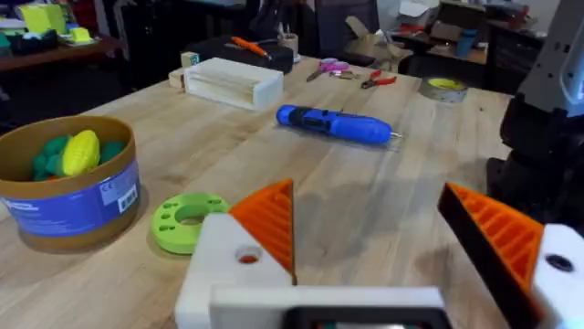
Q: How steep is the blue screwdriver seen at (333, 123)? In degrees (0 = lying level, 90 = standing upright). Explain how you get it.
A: Ends: left (276, 112); right (392, 135)
Axis, right to left (right, down, forward): [-0.92, -0.23, 0.32]
Up: [0.05, -0.84, -0.55]
Result: 2 degrees
